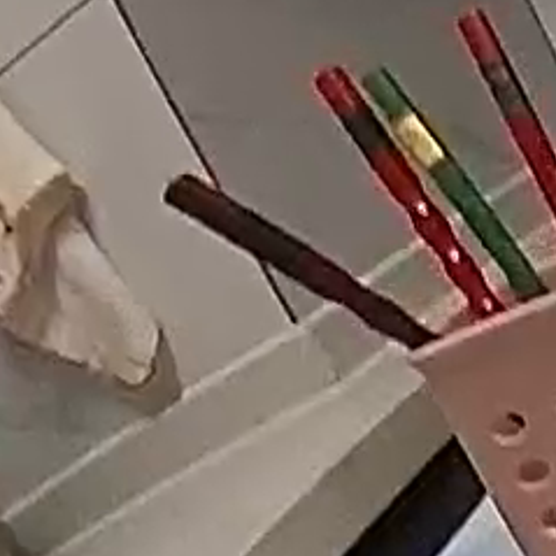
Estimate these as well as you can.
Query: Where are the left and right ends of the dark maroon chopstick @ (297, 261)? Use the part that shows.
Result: (168, 183) and (426, 343)
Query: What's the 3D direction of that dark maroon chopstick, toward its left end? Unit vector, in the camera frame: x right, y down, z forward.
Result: [-0.82, -0.56, -0.12]
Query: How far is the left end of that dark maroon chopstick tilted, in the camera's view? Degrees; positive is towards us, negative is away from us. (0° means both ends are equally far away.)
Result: 7
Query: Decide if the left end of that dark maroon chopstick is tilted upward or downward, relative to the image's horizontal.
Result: Up.
